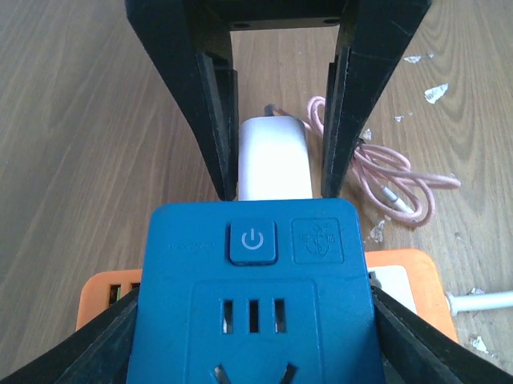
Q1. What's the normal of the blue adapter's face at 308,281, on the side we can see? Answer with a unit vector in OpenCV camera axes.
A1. [-0.06, -0.44, -0.89]

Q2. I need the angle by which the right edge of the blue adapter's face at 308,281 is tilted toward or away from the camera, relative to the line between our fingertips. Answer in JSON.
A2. {"direction": "toward", "degrees": 3}

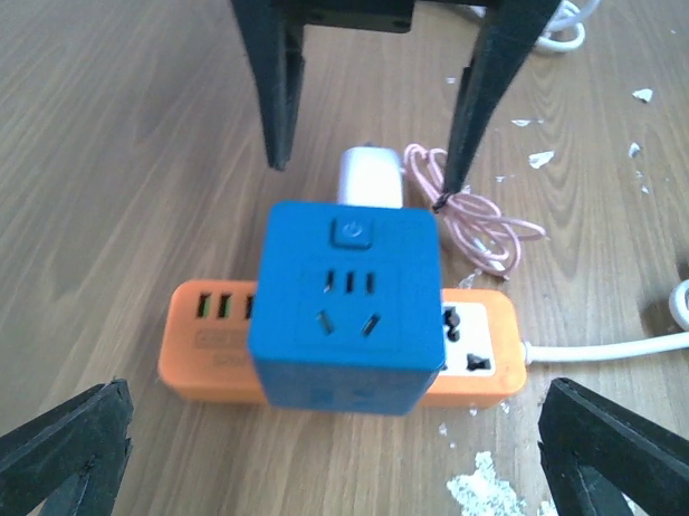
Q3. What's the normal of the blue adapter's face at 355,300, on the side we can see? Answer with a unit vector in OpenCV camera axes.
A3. [0.04, -0.51, -0.86]

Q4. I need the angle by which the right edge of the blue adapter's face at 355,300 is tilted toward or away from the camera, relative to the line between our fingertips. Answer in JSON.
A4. {"direction": "away", "degrees": 2}

